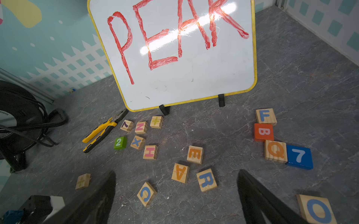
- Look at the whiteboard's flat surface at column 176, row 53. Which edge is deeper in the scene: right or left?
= the left edge
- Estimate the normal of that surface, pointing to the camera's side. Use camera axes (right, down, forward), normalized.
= x=-0.22, y=0.39, z=-0.90
